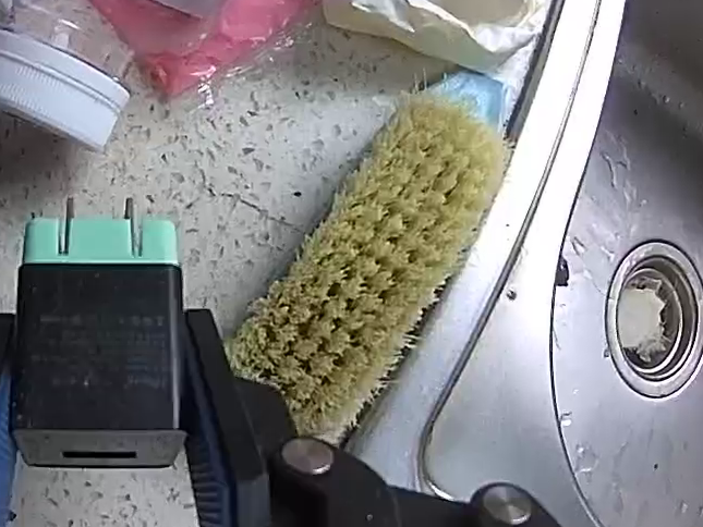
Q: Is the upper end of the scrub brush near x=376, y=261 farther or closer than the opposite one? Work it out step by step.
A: Ends: upper x=470, y=104; lower x=269, y=410
Axis, lower to upper (right, down, forward): (0.55, -0.81, 0.21)
Result: Farther.
